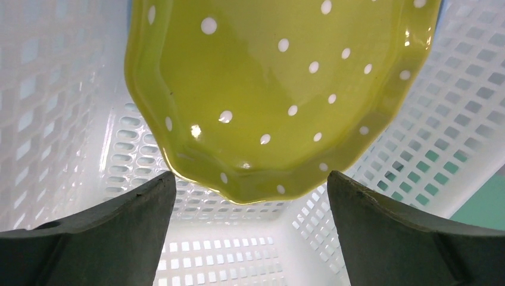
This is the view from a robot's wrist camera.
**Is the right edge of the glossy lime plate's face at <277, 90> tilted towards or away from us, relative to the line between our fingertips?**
away

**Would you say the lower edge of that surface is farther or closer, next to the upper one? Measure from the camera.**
farther

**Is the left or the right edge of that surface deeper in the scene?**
right

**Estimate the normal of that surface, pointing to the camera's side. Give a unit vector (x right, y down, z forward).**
[0.44, 0.47, -0.77]

